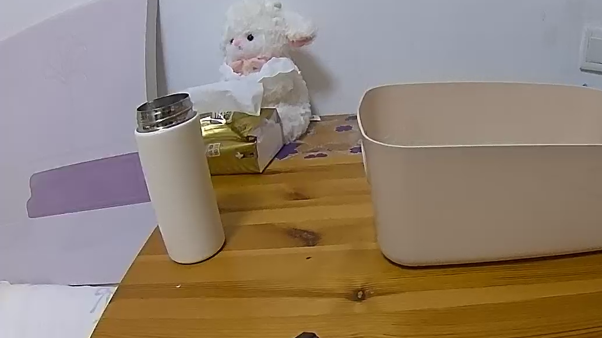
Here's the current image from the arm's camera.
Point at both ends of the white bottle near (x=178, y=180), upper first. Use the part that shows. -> (x=164, y=95) and (x=198, y=263)
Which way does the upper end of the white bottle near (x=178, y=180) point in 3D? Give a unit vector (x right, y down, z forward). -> [-0.09, -0.92, -0.37]
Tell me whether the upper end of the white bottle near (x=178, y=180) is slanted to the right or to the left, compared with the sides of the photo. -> left
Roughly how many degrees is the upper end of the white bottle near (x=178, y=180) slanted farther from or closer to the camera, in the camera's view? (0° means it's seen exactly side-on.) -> 21 degrees closer
